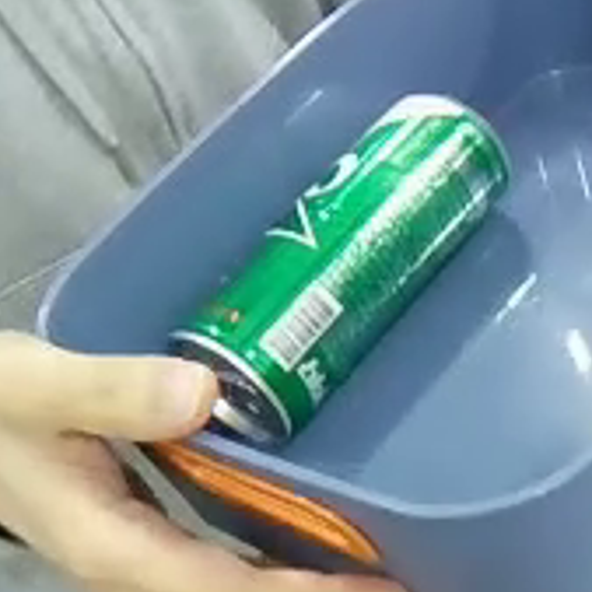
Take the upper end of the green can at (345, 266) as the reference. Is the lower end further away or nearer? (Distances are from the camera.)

nearer

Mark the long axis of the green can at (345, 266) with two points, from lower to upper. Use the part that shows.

(216, 420) and (480, 117)

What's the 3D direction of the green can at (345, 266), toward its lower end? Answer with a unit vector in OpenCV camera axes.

(-0.59, 0.69, -0.42)

